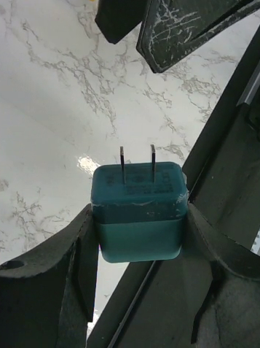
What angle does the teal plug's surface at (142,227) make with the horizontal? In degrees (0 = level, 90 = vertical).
40°.

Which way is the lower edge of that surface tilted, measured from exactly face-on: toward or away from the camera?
Away from the camera.

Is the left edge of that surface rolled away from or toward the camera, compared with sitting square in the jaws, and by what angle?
Toward the camera by 4°.

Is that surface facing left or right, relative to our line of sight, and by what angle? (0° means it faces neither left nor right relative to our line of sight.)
Right by 5°.

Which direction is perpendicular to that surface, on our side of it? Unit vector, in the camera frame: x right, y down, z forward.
(0.02, 0.51, -0.86)

